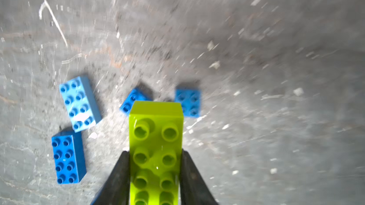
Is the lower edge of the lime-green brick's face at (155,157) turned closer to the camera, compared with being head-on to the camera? No
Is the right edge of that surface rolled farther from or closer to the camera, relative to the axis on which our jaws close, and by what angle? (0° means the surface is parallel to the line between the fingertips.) 0 degrees
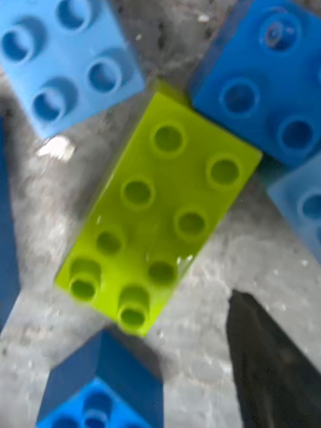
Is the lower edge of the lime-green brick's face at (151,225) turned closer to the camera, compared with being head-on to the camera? No
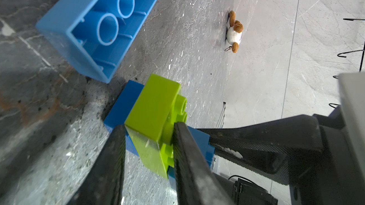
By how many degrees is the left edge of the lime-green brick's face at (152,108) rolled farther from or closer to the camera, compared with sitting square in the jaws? Farther by 7 degrees
